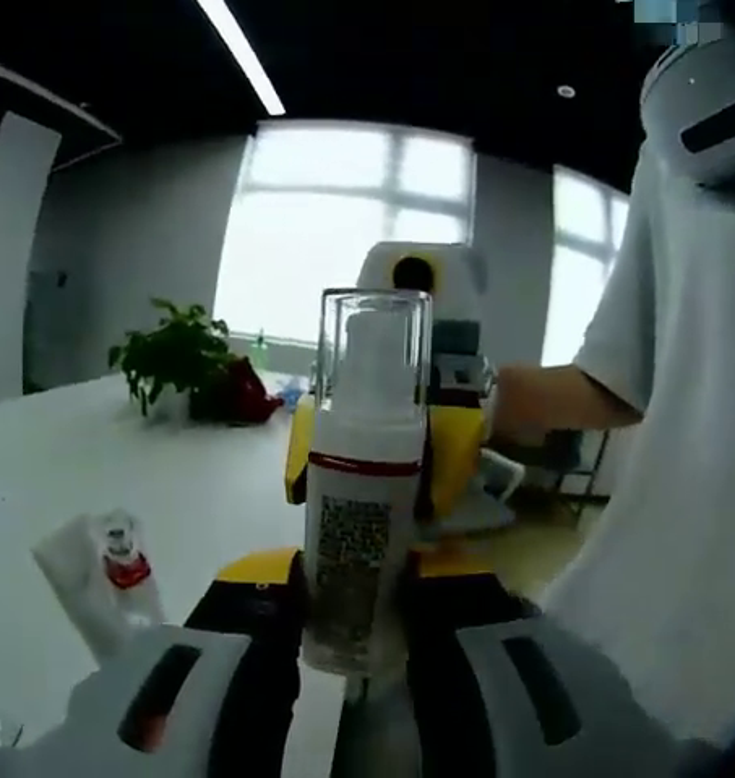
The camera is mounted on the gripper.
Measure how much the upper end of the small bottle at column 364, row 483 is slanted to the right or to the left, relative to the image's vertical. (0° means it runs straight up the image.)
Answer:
right by 5 degrees
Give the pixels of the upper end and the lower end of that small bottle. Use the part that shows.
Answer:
column 377, row 289 and column 344, row 673
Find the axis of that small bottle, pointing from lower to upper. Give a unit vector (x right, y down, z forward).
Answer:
x=0.07, y=-1.00, z=0.01
